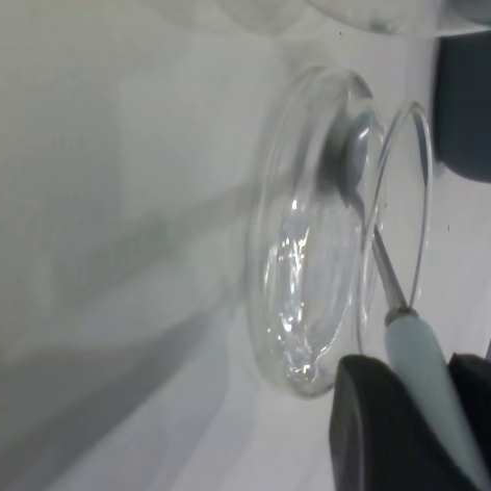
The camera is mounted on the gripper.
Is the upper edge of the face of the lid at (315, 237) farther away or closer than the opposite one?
Closer
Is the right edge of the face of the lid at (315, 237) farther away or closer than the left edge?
Farther away
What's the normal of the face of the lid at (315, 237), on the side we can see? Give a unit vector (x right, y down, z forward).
(0.89, 0.12, -0.43)
